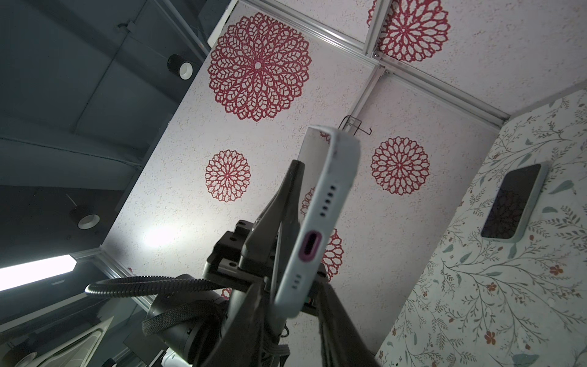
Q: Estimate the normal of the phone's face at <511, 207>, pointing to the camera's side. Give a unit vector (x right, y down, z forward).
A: x=-0.84, y=-0.52, z=0.14
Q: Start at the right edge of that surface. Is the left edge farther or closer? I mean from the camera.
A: farther
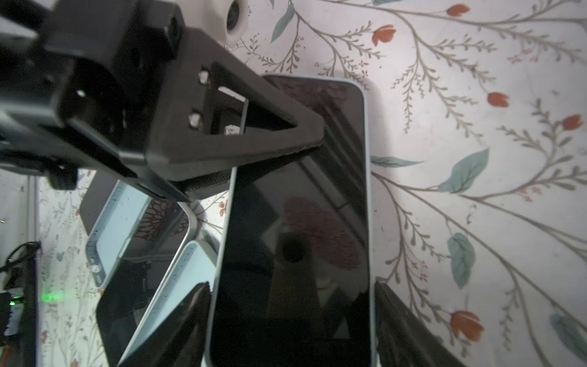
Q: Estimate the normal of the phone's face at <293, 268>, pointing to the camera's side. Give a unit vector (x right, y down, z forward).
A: x=0.06, y=-0.36, z=-0.93
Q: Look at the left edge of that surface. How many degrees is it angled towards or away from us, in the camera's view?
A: 3° towards
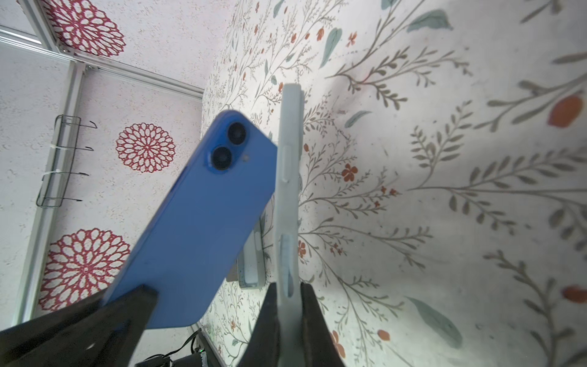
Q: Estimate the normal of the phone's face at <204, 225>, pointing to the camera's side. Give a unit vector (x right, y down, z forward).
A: x=0.59, y=0.33, z=-0.74
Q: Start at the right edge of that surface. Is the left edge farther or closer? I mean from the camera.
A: closer
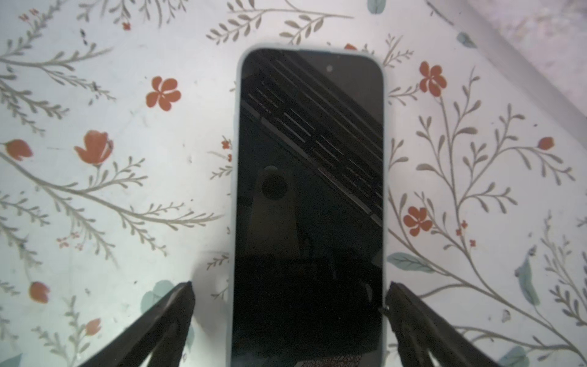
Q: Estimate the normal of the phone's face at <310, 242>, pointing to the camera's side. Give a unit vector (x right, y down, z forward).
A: x=0.11, y=-0.01, z=-0.99
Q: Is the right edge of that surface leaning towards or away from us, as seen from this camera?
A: away
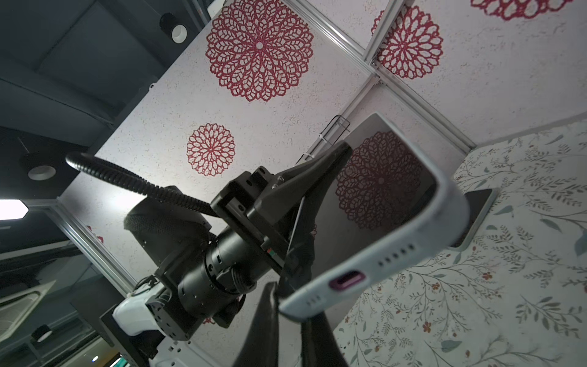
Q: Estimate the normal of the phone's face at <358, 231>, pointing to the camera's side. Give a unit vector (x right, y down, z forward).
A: x=-0.70, y=-0.70, z=-0.14
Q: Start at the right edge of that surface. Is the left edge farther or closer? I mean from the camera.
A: farther
